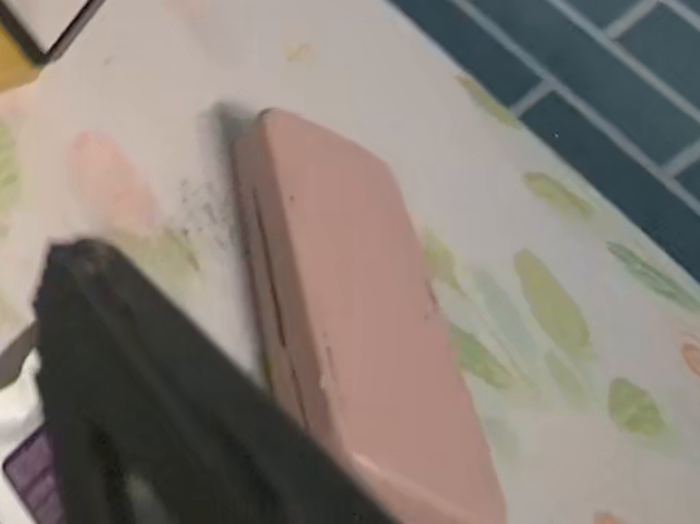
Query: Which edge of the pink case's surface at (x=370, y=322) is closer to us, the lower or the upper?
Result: The lower edge
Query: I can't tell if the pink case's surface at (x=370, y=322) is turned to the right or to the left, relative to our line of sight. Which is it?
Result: To the right
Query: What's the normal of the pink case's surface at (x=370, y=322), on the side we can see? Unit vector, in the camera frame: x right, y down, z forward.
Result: x=0.61, y=-0.52, z=-0.60
